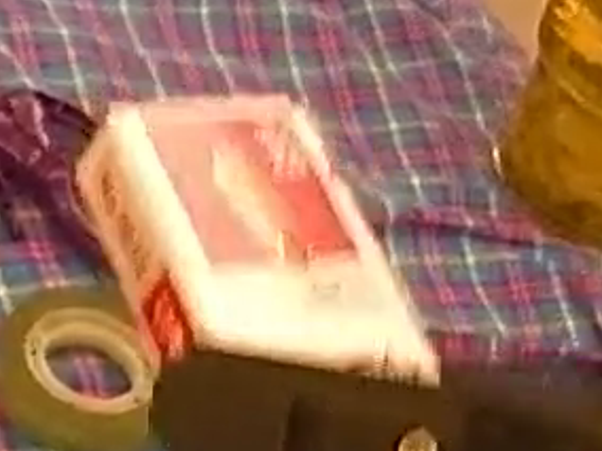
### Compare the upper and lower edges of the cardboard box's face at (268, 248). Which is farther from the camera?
Upper.

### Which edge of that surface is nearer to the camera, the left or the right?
Left.

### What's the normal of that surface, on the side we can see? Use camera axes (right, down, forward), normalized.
[0.42, -0.60, -0.68]

